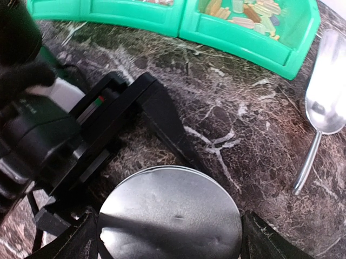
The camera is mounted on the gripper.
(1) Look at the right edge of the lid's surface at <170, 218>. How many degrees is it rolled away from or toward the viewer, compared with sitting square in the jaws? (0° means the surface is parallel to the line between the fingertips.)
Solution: toward the viewer by 1 deg
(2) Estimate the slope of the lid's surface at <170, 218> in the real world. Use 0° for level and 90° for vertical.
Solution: 2 deg
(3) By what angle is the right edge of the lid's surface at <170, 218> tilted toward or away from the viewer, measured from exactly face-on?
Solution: toward the viewer by 1 deg
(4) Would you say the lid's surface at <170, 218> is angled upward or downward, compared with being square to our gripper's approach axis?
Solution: upward
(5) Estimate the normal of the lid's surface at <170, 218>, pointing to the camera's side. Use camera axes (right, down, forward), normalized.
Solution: (0.01, -0.24, -0.97)
